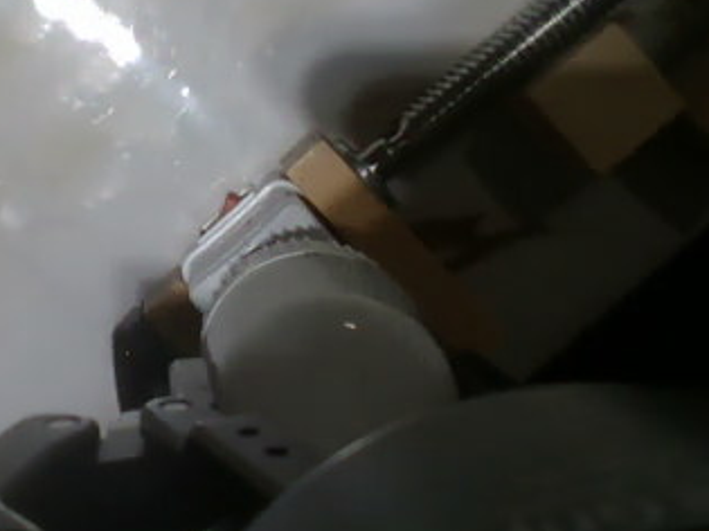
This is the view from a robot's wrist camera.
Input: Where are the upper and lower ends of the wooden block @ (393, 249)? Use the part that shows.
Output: (302, 154) and (491, 349)
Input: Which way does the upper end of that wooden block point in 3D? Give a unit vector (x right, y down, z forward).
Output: x=-0.66, y=-0.69, z=-0.28
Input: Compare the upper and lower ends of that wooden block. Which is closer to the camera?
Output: Upper.
